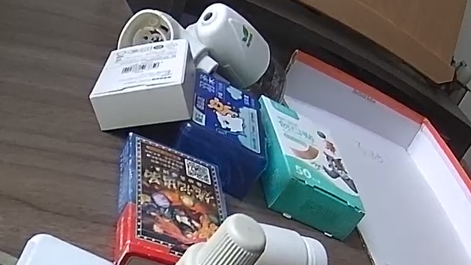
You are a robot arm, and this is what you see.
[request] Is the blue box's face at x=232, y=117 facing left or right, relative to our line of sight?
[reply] right
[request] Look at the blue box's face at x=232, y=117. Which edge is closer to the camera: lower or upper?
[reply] the lower edge
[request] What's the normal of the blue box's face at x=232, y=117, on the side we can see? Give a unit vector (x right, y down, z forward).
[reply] x=0.46, y=-0.77, z=-0.44
